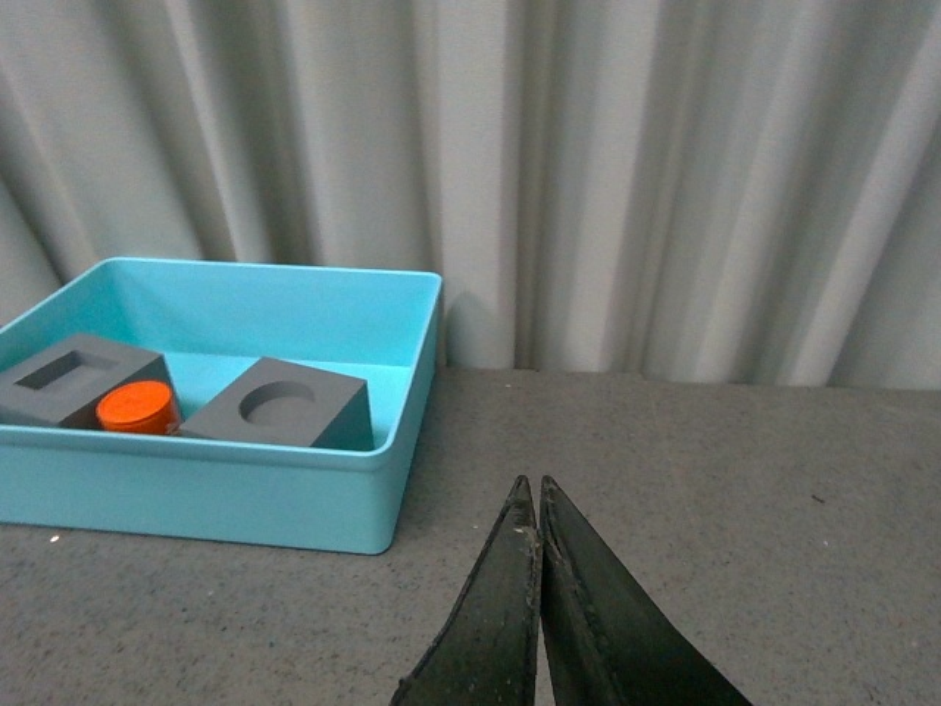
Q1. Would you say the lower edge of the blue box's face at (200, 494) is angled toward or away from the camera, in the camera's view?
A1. Away

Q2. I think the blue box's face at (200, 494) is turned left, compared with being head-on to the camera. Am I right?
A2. Yes

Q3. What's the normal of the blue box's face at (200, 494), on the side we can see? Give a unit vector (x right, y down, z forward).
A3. x=-0.09, y=0.61, z=-0.79

